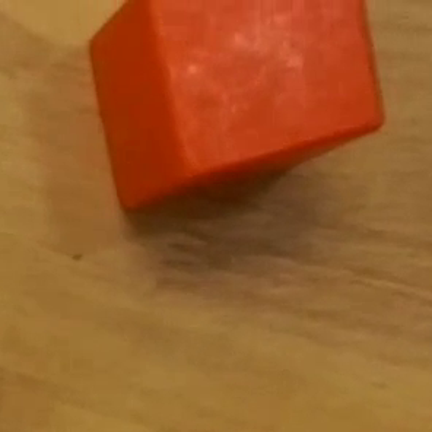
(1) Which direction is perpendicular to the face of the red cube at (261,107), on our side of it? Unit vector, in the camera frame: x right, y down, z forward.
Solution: [0.37, -0.13, -0.92]
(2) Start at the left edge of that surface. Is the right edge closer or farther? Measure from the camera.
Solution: Farther.
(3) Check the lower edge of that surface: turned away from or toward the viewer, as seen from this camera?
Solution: Toward the viewer.
